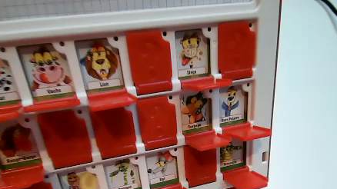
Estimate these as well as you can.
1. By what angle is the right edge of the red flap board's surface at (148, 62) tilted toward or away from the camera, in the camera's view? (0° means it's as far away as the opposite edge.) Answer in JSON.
{"direction": "away", "degrees": 15}
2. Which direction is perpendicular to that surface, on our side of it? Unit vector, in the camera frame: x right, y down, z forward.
x=0.33, y=0.12, z=-0.94
